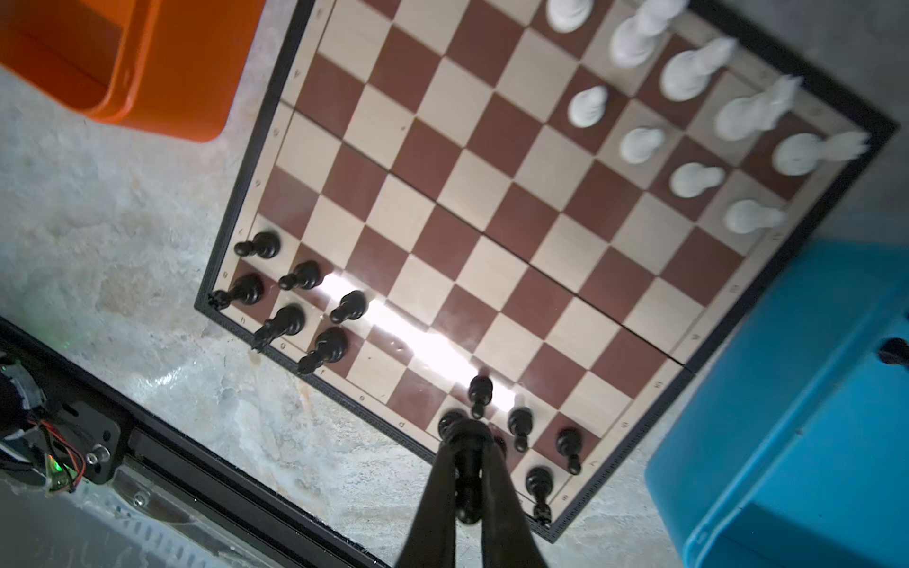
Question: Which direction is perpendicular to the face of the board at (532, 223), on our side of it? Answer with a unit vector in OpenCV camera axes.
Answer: x=-0.16, y=0.22, z=-0.96

